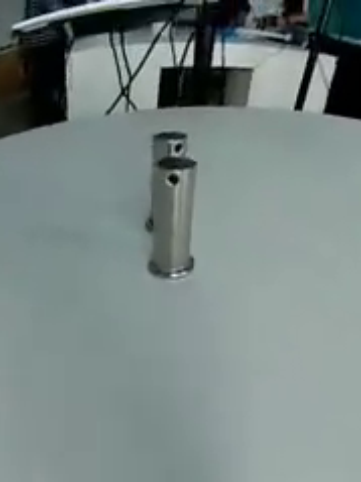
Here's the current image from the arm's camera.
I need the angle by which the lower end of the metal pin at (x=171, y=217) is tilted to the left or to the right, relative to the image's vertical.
to the left by 3°
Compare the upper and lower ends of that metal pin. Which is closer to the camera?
the upper end
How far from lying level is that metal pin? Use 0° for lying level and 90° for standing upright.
89°
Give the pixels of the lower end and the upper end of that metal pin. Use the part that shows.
(x=170, y=277) and (x=175, y=158)
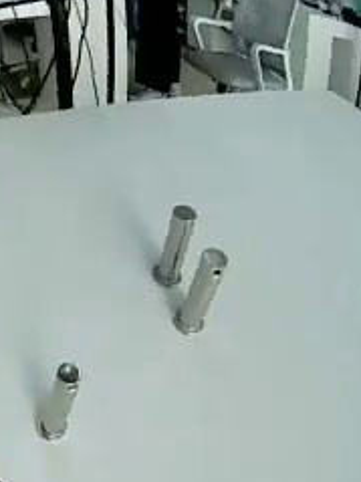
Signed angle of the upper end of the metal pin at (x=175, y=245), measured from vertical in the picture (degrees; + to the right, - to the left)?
17
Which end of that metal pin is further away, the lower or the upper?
the lower end
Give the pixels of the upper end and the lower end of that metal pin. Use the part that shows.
(x=186, y=206) and (x=163, y=285)
